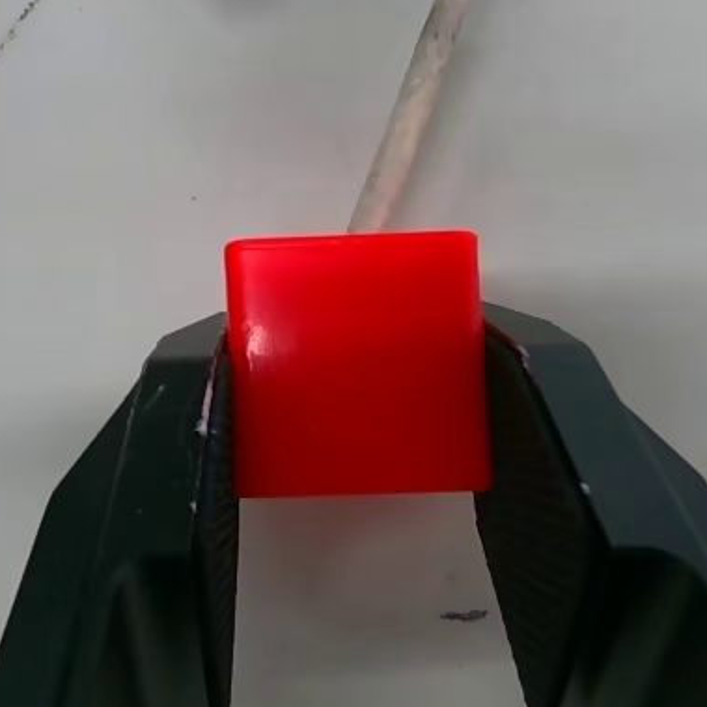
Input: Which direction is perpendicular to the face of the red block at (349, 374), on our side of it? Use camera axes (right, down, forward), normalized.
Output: [-0.01, -0.03, -1.00]
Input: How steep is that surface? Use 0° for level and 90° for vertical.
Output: 6°.
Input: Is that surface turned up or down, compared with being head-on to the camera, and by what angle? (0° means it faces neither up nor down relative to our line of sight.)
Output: 0°.
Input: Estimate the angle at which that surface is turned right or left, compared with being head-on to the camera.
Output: Left by 1°.
